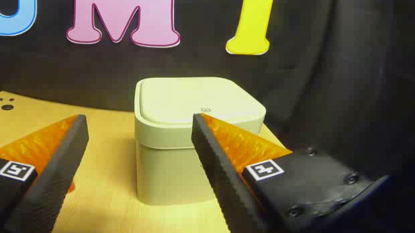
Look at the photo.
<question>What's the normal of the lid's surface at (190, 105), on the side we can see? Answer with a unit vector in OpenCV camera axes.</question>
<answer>x=0.12, y=-0.84, z=-0.53</answer>
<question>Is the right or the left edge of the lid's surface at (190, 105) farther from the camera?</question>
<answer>the right edge</answer>
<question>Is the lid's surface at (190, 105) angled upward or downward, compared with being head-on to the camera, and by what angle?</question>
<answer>upward by 61 degrees</answer>
